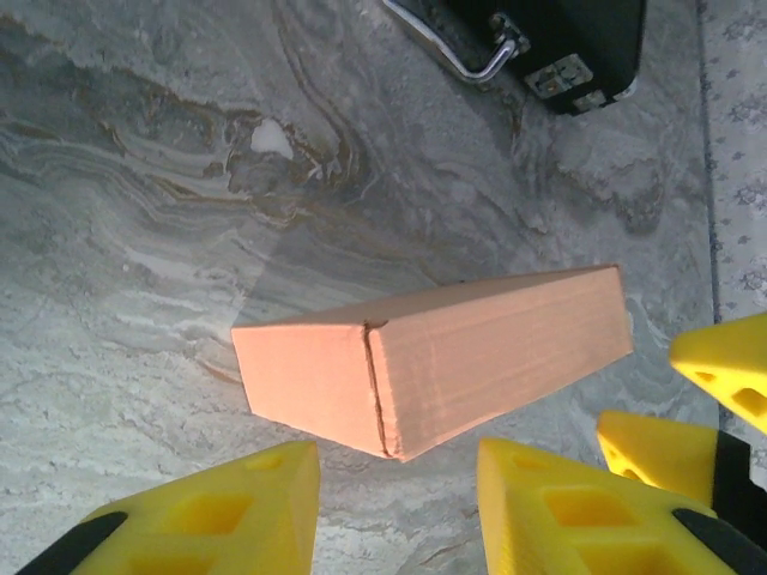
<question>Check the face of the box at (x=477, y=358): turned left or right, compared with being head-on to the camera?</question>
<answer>right</answer>
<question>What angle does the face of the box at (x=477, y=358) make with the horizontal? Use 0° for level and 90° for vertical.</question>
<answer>2°</answer>
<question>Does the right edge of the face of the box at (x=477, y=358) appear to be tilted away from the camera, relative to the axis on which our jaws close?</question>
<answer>yep</answer>
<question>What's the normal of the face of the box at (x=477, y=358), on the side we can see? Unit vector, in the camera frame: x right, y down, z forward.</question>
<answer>(0.62, -0.08, -0.78)</answer>
